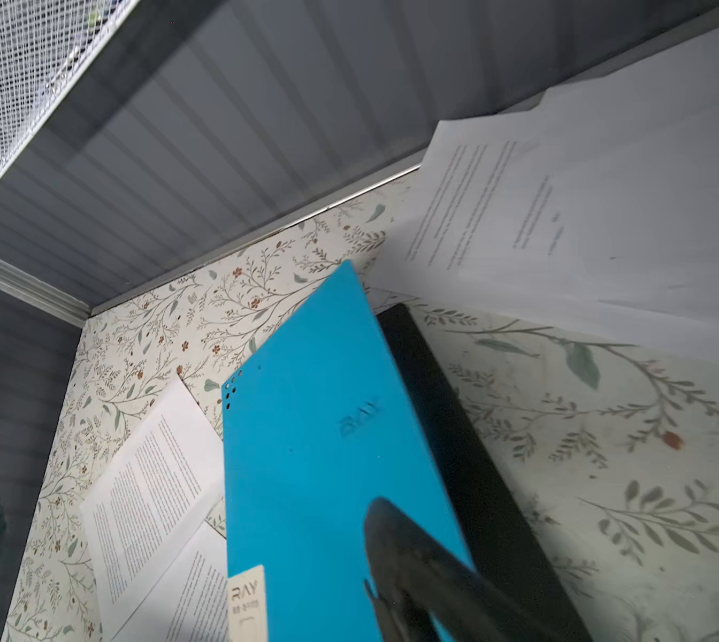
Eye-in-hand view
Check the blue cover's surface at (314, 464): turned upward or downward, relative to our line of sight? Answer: Up
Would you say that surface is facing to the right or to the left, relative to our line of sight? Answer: Left
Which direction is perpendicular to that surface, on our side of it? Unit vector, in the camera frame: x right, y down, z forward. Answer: [-0.65, -0.40, -0.64]
